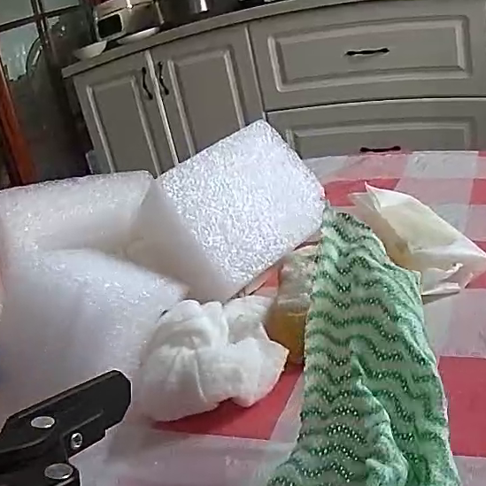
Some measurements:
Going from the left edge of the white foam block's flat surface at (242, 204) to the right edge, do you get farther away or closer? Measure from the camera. farther away
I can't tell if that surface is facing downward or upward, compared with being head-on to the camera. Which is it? up
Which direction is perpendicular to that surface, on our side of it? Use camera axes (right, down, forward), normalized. (0.33, -0.34, -0.88)
